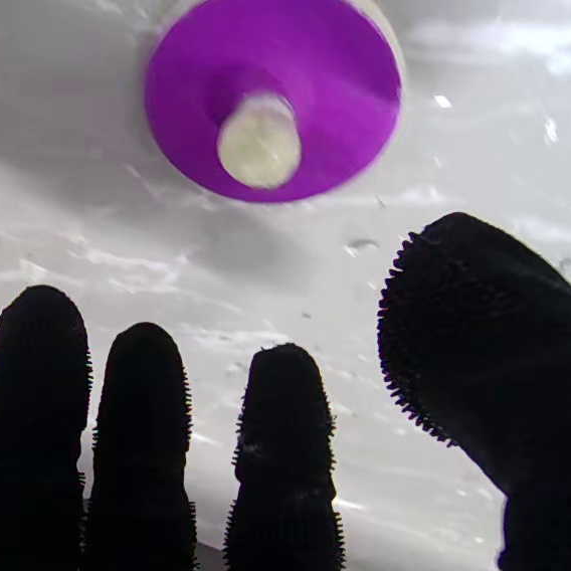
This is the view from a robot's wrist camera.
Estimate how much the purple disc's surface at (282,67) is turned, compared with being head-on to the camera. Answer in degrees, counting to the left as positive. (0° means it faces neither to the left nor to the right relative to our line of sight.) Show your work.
Normal (right, down, forward): [-0.15, 0.78, -0.61]
Result: 9

